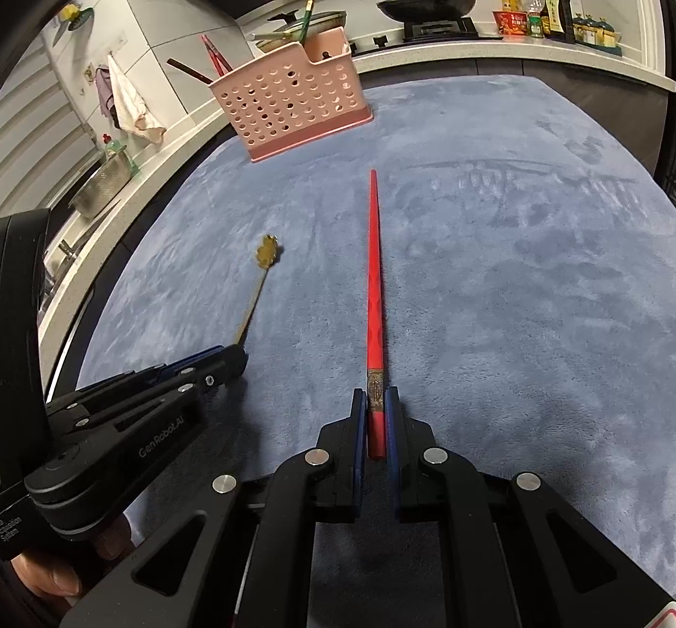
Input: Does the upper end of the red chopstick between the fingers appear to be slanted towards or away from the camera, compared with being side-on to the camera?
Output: away
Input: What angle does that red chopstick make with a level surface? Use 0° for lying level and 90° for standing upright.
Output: 4°
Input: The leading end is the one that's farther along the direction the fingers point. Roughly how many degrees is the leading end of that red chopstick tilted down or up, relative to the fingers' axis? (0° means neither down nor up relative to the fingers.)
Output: 39° up
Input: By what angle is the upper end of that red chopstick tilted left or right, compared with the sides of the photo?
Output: 1° left
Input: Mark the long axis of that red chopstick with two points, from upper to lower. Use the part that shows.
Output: [373, 169] and [377, 459]
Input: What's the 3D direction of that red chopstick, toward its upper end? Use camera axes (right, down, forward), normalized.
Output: (0.07, -0.78, 0.62)
